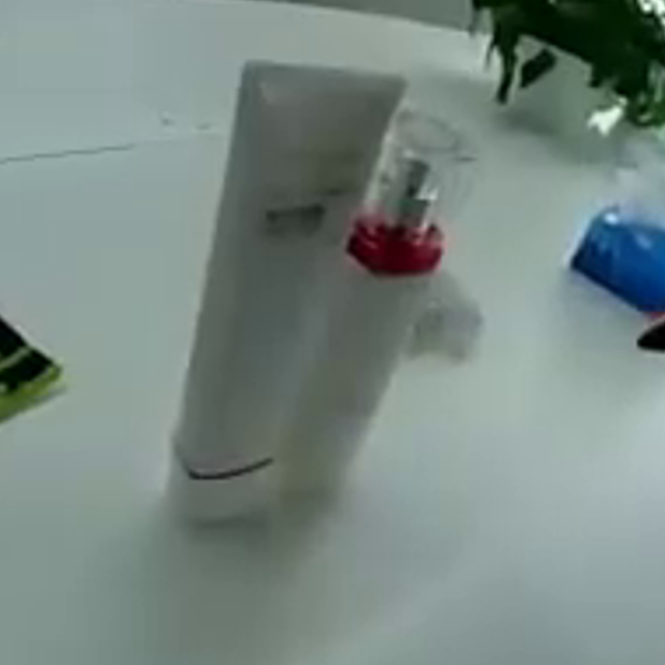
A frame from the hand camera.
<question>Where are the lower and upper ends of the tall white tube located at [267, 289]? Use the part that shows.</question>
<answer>[211, 521] and [328, 58]</answer>
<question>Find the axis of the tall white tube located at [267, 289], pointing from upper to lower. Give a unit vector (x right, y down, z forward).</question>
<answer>x=-0.26, y=0.81, z=0.53</answer>
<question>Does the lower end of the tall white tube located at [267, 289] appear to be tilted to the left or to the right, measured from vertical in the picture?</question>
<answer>To the left.</answer>
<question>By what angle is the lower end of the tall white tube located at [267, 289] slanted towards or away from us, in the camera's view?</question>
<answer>Away from us by 34 degrees.</answer>
